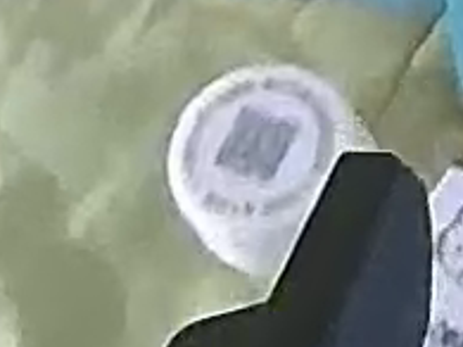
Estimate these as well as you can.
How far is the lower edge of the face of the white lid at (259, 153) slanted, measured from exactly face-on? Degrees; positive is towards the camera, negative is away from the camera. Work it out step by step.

Normal (right, down, forward): [-0.35, -0.46, -0.81]
Result: 30

